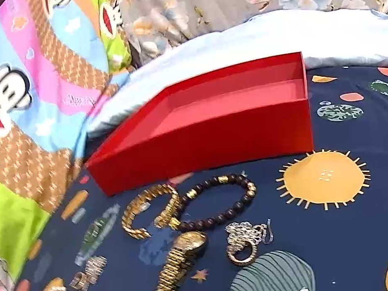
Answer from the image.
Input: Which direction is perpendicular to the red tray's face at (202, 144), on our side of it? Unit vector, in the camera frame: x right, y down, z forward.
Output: (-0.27, 0.54, -0.80)
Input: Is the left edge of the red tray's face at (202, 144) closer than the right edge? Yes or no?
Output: No
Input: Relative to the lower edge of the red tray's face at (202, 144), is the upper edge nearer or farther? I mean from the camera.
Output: Nearer
